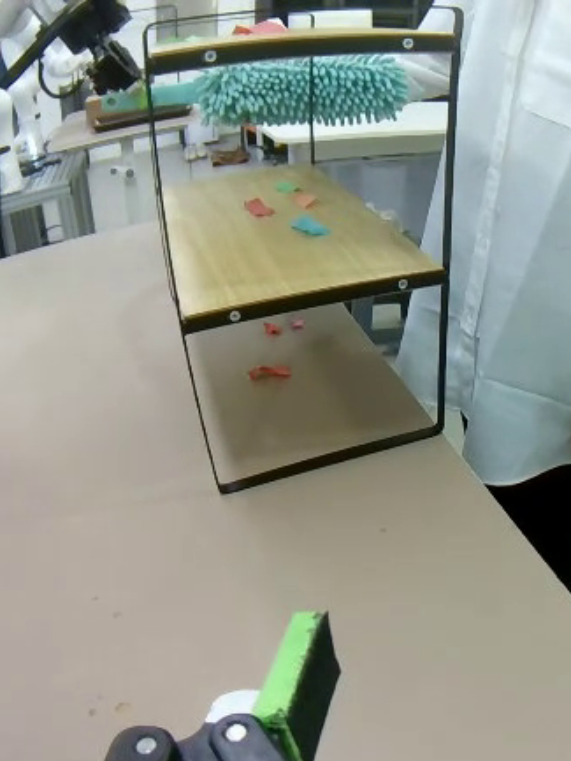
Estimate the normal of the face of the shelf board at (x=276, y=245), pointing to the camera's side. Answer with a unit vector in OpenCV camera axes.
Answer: x=-0.11, y=-0.84, z=-0.54
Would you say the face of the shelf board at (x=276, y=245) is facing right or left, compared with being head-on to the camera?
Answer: left
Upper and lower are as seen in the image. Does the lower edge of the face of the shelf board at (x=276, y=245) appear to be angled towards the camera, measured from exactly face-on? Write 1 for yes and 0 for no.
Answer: 1
